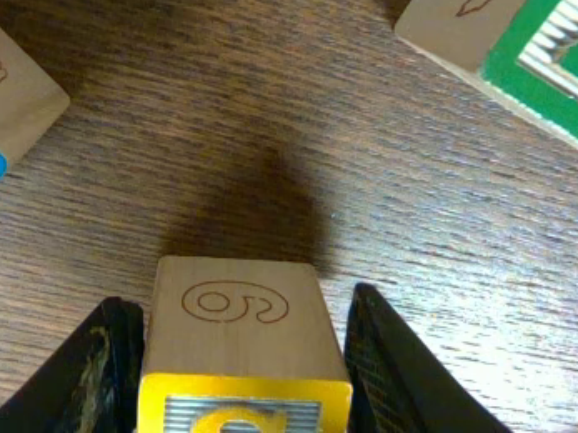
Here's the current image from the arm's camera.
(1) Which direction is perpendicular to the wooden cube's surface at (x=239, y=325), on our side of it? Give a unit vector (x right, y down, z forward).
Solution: (0.11, -0.89, -0.45)
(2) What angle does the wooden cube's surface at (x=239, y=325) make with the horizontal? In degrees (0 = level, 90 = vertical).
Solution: 90°
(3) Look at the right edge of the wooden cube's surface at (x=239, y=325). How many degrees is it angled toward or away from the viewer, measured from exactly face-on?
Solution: away from the viewer by 7°
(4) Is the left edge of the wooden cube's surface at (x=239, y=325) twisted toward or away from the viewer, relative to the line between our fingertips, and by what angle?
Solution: toward the viewer by 3°
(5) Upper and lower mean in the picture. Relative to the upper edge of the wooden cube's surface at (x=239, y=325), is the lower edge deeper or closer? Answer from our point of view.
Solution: closer
